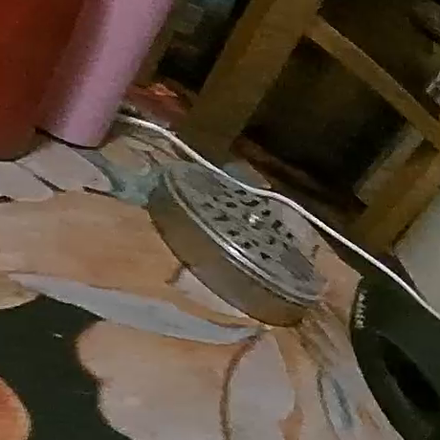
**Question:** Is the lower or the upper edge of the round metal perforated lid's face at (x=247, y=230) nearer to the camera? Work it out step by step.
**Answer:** Normal (right, down, forward): [0.56, -0.74, -0.36]
Result: The lower edge.

